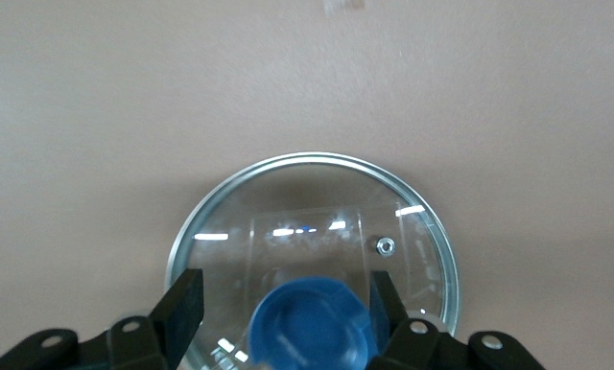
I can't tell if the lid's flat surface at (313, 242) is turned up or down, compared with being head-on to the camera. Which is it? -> down
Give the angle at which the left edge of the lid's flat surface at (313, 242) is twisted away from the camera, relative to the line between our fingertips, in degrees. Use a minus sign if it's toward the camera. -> 0
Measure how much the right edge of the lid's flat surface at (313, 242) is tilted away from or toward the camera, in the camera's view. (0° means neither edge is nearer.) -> away by 1 deg
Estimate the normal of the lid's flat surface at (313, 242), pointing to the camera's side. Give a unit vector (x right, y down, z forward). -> x=-0.01, y=0.14, z=-0.99
